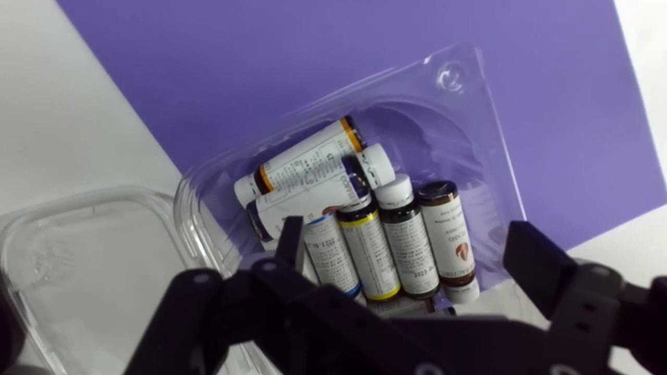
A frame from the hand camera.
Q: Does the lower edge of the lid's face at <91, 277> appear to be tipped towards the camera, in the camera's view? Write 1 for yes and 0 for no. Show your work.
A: Normal (right, down, forward): [0.00, 0.32, -0.95]
Result: 0
